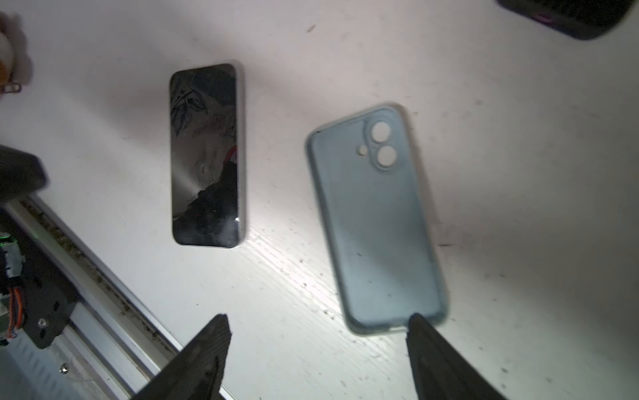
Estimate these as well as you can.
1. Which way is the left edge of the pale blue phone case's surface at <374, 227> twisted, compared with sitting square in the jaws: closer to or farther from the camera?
Farther.
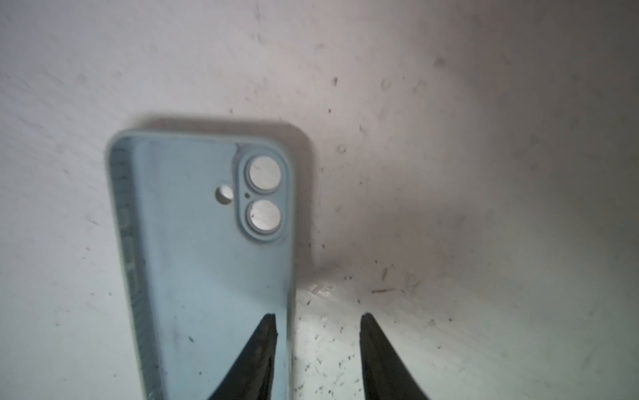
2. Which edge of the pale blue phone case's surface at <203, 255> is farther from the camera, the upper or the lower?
Lower.
